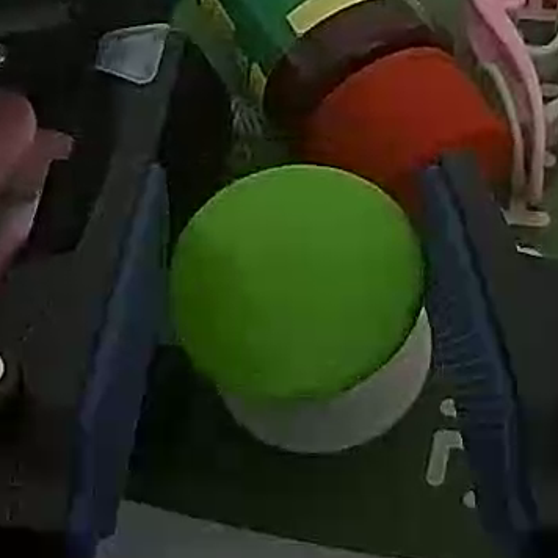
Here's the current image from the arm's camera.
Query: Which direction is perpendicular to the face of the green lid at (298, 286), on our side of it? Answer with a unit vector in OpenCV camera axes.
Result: x=-0.14, y=-0.32, z=-0.94
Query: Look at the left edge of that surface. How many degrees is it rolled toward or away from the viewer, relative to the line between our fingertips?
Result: away by 8 degrees
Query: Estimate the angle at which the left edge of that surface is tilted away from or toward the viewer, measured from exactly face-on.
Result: away by 7 degrees
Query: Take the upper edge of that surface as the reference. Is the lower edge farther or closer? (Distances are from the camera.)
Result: closer
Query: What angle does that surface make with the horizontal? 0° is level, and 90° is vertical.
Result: 5 degrees
